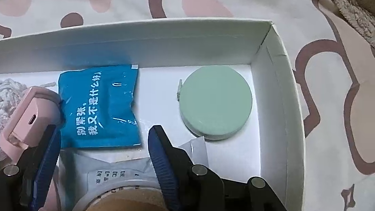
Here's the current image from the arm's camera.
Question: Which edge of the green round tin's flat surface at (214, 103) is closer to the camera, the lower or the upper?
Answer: The lower edge

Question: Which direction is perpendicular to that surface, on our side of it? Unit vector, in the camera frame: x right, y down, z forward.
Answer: [0.01, -0.32, -0.95]

